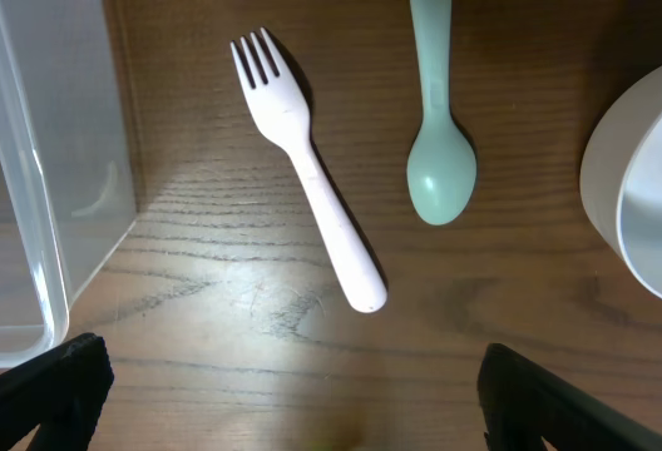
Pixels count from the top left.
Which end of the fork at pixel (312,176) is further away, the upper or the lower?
Lower

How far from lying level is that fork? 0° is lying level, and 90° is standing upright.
2 degrees

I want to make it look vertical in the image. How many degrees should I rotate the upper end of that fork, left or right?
Turn it 25 degrees right

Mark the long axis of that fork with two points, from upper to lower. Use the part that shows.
(245,35) and (374,311)

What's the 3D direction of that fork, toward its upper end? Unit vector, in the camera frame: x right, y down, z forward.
(-0.39, -0.83, -0.41)

